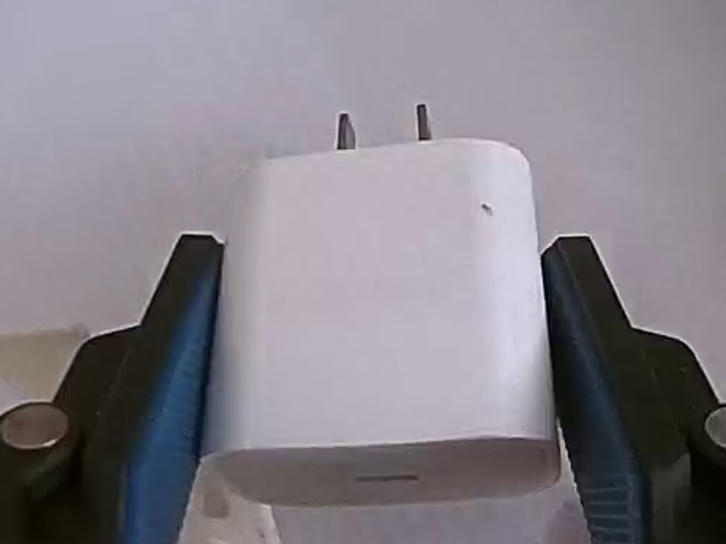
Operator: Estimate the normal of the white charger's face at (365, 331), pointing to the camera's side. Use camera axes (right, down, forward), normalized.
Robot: [-0.17, -0.40, -0.90]
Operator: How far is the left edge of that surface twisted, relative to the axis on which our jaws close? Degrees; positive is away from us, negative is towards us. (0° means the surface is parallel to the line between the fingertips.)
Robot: 9
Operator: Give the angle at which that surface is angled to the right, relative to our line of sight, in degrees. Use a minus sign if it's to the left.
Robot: -10
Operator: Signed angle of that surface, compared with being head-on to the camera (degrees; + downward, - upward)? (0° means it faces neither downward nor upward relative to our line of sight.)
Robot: -20
